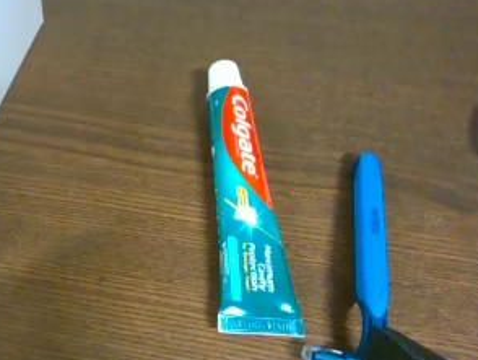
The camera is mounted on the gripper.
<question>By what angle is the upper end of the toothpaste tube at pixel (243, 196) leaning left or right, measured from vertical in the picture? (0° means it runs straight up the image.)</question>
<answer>9 deg left</answer>
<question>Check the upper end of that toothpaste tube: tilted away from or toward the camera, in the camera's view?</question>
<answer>Away from the camera</answer>
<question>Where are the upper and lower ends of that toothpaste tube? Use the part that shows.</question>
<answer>(221, 60) and (265, 338)</answer>
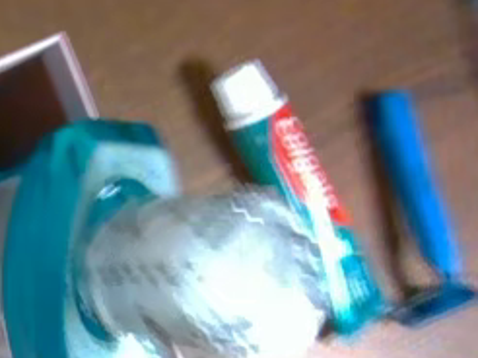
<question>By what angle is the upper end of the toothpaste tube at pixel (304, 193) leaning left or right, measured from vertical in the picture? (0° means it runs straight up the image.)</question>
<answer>30 deg left</answer>
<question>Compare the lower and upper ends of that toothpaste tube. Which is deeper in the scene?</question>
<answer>The lower end</answer>
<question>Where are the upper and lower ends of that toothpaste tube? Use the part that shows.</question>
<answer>(231, 69) and (380, 324)</answer>
